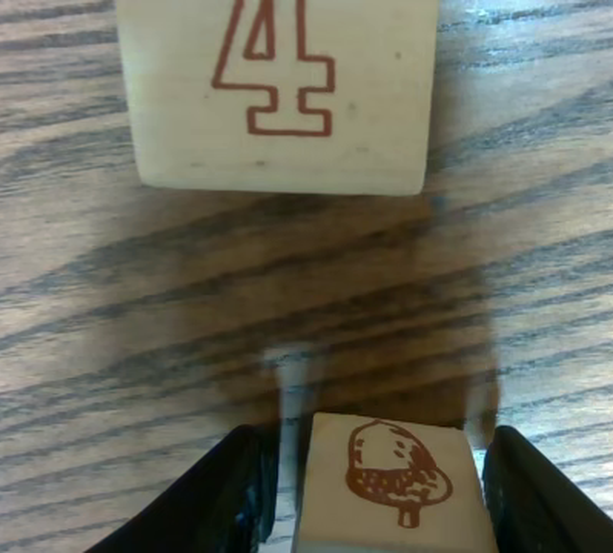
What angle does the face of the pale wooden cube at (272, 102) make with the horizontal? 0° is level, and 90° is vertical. 2 degrees
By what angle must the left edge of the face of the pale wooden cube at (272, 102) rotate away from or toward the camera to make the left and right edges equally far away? Turn it toward the camera by 8 degrees
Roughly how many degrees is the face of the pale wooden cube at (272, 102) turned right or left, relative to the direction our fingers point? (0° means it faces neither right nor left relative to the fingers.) Right by 2 degrees
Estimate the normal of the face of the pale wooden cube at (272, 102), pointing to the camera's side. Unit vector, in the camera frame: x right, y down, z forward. (-0.08, 0.35, -0.93)
